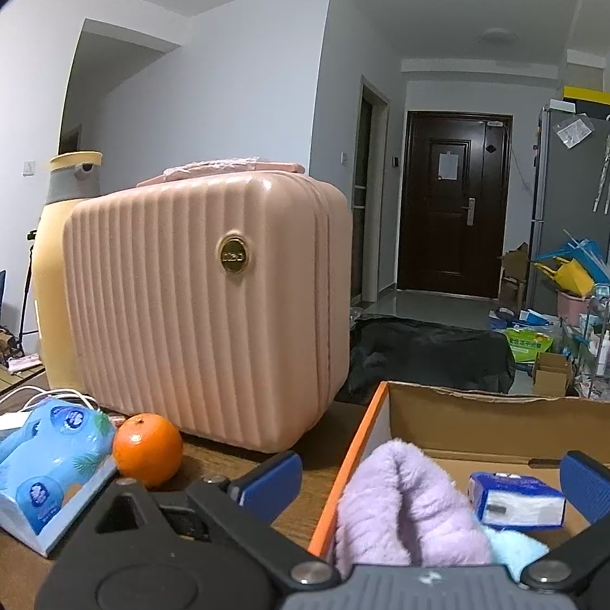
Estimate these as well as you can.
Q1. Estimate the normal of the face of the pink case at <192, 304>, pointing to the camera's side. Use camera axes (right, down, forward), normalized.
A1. (-0.41, 0.22, -0.88)

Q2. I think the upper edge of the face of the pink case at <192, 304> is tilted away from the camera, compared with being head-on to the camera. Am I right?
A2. no

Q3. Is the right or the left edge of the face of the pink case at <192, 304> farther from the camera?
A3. left

